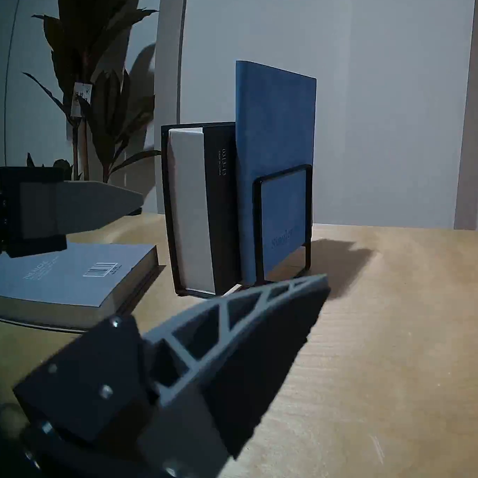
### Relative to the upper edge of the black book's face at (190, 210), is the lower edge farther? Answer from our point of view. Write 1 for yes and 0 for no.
1

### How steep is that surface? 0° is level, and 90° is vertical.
90°

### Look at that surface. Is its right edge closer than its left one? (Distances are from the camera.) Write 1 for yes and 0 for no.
1

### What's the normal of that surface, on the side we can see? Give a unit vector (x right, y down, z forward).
(-0.54, 0.33, -0.77)

